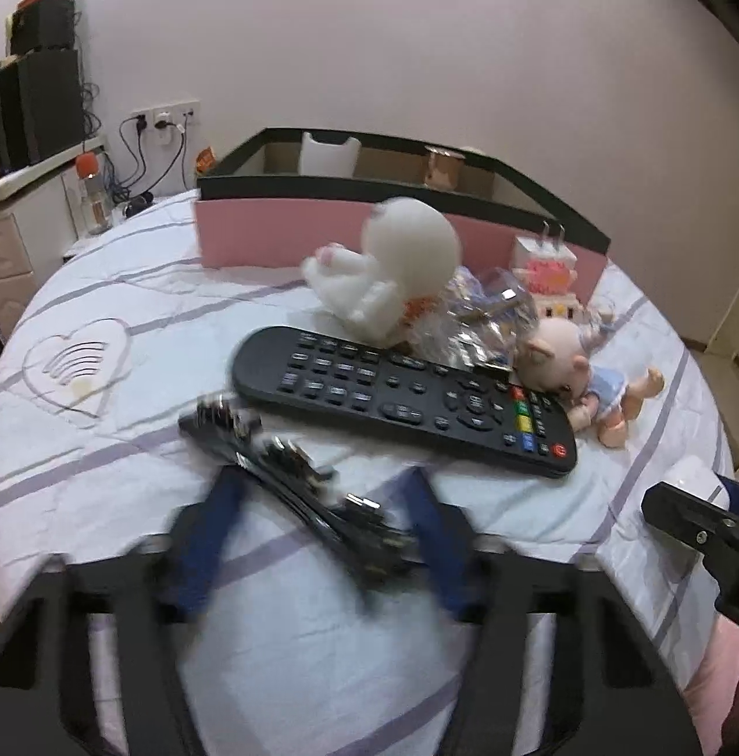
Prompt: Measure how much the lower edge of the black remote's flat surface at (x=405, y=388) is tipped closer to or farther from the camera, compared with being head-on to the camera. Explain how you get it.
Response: Normal (right, down, forward): x=0.19, y=-0.69, z=-0.70
Result: 44 deg closer.

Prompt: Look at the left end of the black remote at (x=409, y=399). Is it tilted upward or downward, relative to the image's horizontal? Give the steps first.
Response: Ends: left (x=234, y=352); right (x=580, y=446)
Result: Up.

